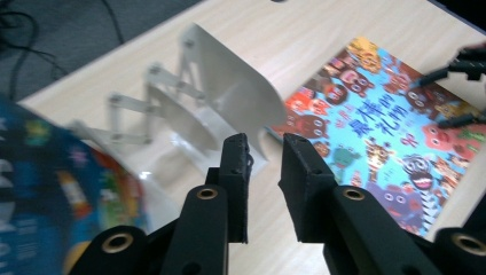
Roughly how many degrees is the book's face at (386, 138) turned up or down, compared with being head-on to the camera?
29° up
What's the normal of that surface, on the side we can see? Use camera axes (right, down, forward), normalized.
x=0.02, y=-0.43, z=-0.90
